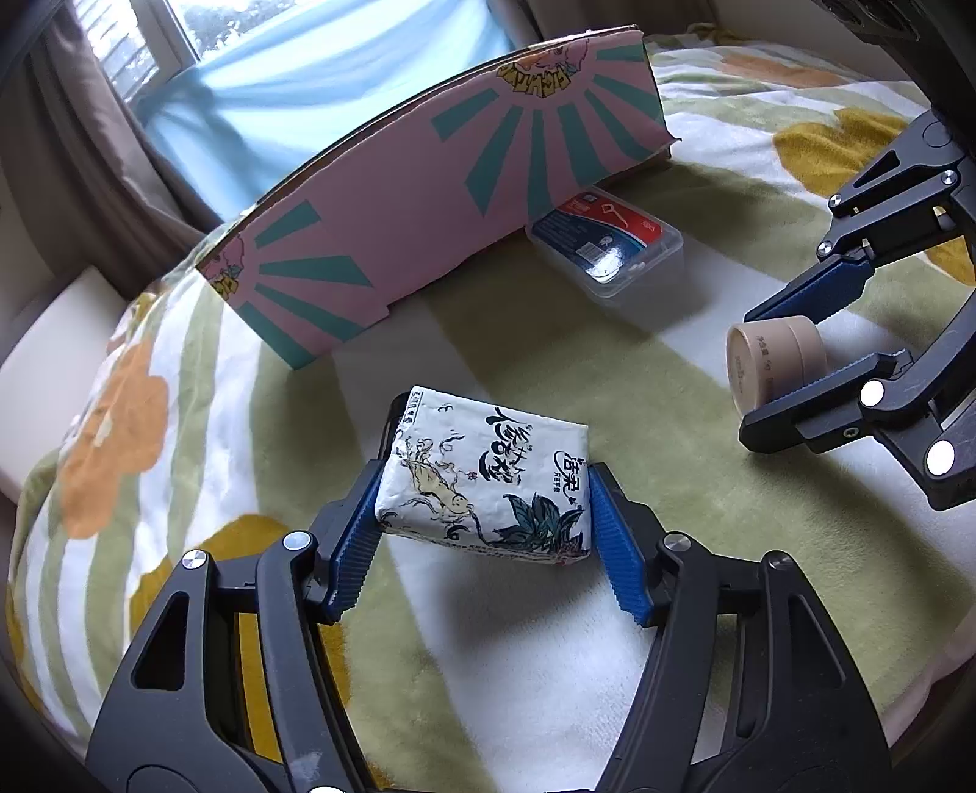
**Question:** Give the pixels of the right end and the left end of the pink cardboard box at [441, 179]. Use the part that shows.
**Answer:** [666, 79] and [243, 329]

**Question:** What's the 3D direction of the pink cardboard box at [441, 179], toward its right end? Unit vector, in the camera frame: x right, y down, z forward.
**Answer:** x=0.85, y=-0.52, z=-0.12

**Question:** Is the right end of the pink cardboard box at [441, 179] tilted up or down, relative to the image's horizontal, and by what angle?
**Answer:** 31° up

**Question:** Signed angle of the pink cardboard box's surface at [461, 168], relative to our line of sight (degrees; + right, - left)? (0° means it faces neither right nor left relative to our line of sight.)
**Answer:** 14

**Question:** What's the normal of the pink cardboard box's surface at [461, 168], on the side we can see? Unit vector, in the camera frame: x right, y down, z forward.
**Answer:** x=0.30, y=0.64, z=-0.71

